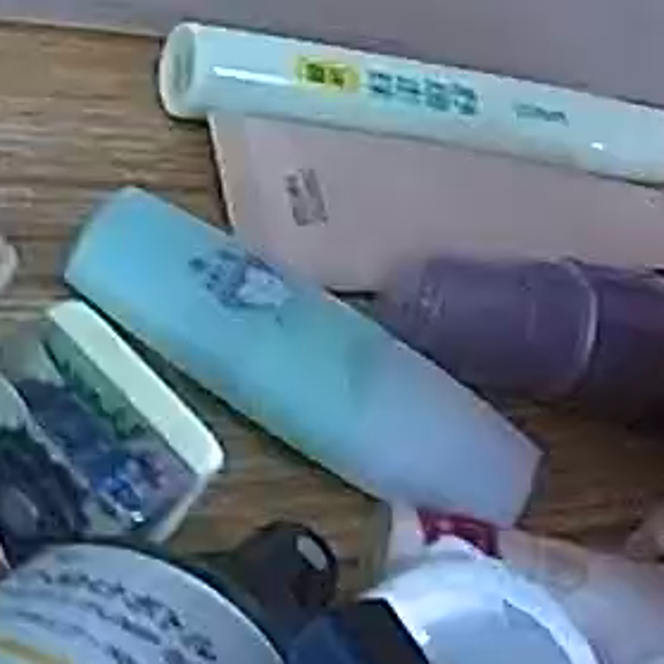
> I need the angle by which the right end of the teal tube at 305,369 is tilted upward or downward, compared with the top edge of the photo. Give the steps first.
Ends: right 528,510; left 79,230
Result: Down by 32 degrees.
